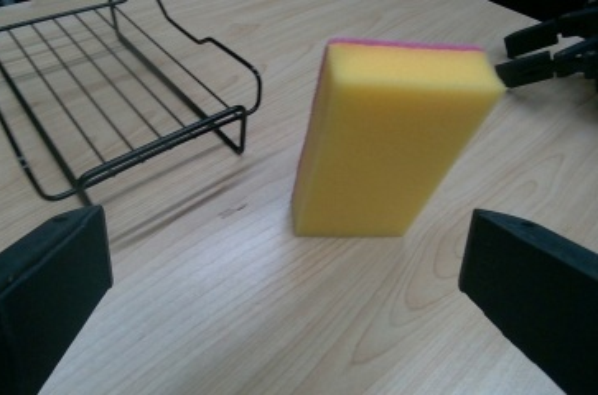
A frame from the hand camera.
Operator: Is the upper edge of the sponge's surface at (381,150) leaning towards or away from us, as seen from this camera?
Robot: Towards us.
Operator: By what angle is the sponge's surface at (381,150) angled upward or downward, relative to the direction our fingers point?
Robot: Downward by 34°.
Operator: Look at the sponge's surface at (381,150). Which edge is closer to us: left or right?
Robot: The left edge.
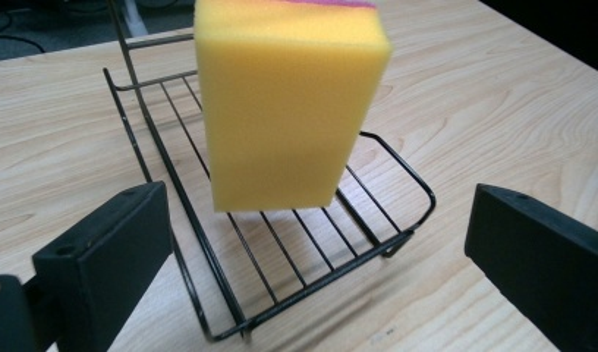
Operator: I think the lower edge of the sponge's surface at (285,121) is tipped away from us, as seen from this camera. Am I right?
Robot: Yes.
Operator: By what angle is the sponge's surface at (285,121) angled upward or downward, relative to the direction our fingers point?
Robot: Downward by 35°.
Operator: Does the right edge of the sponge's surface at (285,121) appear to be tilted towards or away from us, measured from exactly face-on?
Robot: Away from us.
